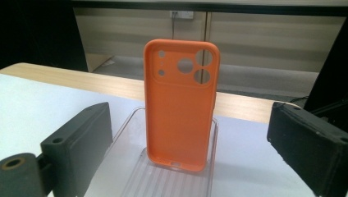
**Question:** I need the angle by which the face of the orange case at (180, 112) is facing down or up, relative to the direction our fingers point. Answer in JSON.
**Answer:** {"direction": "down", "degrees": 5}

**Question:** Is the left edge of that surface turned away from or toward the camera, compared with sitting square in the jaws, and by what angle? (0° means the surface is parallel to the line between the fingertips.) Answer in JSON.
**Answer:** {"direction": "away", "degrees": 14}

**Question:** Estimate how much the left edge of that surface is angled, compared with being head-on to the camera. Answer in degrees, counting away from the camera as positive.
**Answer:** 13

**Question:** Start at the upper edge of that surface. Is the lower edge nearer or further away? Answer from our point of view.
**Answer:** further away

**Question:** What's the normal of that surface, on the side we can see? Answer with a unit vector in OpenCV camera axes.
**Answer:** [-0.23, 0.38, -0.89]

